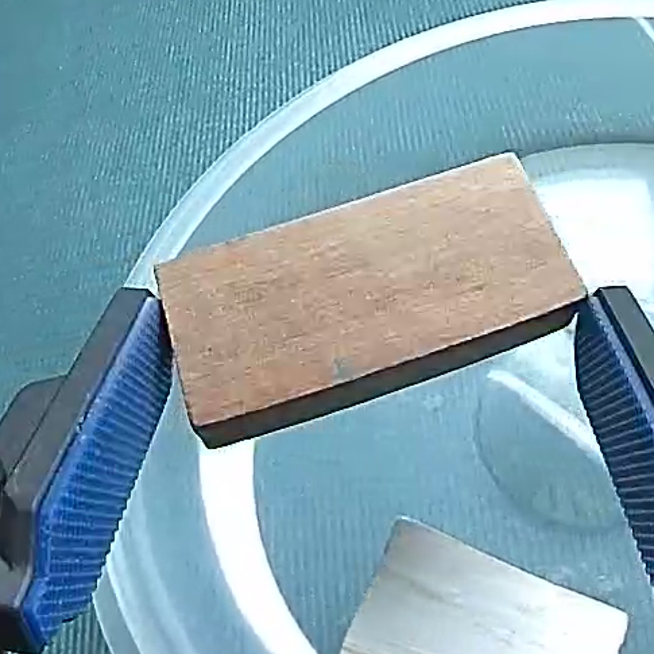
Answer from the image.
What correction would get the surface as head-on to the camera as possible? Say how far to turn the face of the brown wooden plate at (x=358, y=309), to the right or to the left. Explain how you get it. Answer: Normal (right, down, forward): [-0.11, -0.42, -0.90]
Result: turn it to the right by 5°
